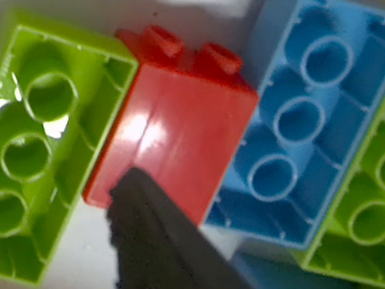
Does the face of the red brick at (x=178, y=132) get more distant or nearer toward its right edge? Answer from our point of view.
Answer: More distant.
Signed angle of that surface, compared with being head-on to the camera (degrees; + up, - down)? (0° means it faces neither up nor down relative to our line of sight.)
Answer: -39
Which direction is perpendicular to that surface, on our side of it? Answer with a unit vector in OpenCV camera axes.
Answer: [0.40, 0.59, -0.70]
